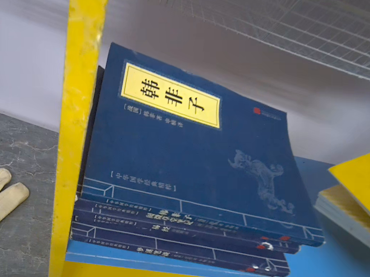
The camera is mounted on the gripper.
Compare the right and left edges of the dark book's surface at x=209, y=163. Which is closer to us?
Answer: Left
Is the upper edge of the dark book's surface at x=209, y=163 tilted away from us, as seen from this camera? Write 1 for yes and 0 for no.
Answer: 1
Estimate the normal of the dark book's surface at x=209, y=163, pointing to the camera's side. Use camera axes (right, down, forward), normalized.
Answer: [0.45, -0.62, -0.64]
